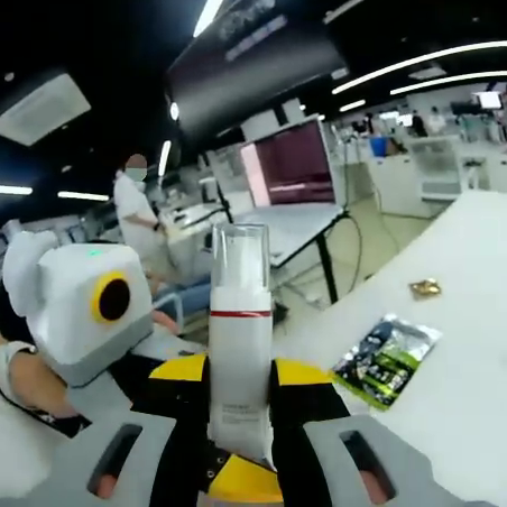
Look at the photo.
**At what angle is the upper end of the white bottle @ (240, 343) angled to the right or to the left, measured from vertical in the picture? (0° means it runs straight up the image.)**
Right by 1°.

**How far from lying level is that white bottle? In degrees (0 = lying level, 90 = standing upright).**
57°.

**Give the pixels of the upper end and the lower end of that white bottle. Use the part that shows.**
(243, 224) and (237, 460)

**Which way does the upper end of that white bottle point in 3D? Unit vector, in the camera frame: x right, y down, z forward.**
(0.02, -0.99, 0.12)

